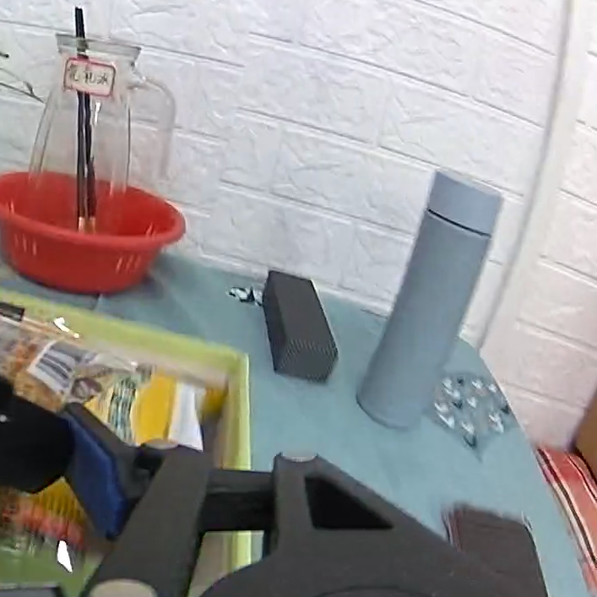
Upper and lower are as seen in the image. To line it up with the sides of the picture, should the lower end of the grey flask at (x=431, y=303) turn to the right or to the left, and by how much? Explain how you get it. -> Ends: lower (x=381, y=422); upper (x=468, y=179)
Result: turn it 20° right
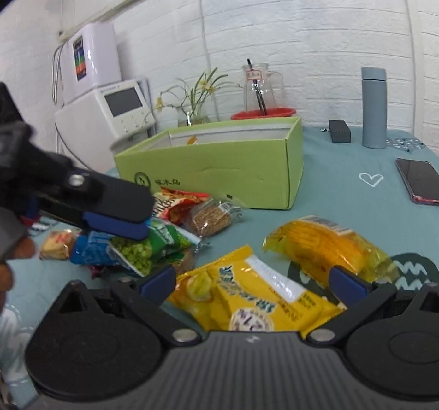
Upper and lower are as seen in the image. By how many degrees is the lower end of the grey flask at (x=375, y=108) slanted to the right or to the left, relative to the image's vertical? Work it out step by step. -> Ends: lower (x=374, y=148); upper (x=373, y=67)
Result: 1° right
